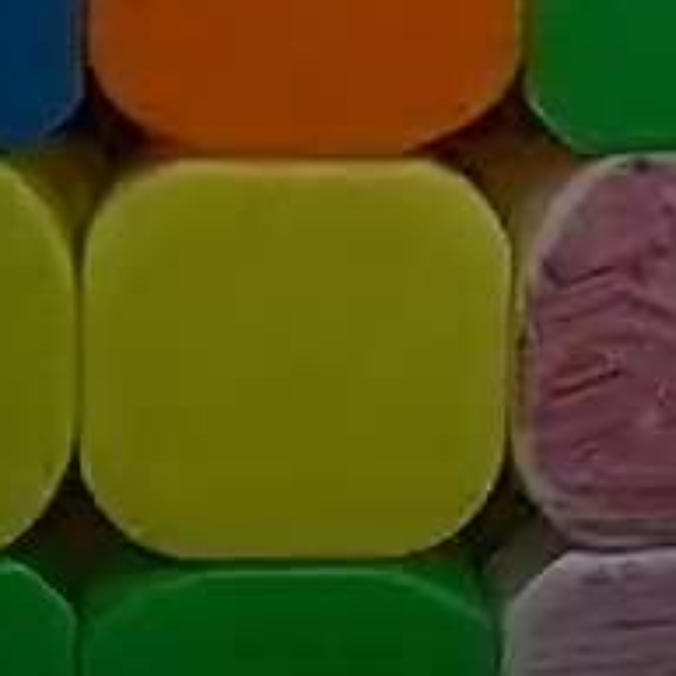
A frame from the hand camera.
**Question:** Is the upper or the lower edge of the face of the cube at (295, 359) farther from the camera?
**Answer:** the lower edge

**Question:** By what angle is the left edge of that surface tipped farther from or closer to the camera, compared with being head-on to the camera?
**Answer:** closer to the camera by 3 degrees

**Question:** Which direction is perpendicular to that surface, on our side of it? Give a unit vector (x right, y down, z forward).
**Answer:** x=0.07, y=0.30, z=-0.95

